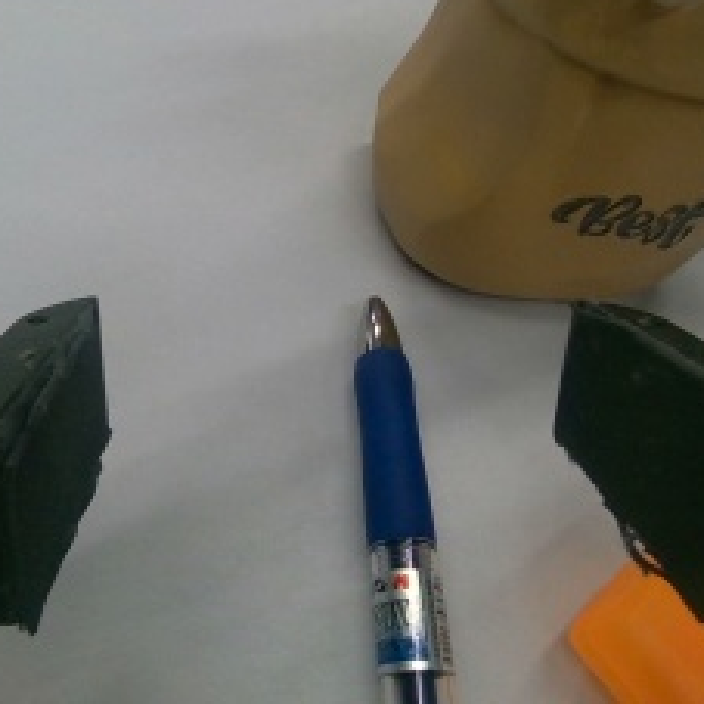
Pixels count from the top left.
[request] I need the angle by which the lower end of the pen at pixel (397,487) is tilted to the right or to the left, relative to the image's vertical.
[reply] 6 degrees to the right
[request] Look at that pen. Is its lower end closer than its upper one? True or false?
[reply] True
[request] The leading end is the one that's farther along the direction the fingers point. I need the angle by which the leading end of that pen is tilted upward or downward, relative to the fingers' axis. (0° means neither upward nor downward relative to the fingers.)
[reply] 38 degrees upward
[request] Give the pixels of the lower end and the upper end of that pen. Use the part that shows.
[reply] (420,703) and (376,298)
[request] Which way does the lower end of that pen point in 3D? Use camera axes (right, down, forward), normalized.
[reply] [0.07, 0.84, -0.53]
